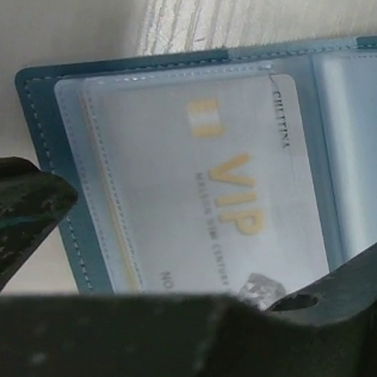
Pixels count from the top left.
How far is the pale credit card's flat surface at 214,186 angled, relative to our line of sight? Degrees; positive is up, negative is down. -17
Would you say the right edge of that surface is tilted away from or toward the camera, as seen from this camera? toward the camera
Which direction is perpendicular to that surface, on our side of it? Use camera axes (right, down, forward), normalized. [-0.27, 0.29, -0.92]
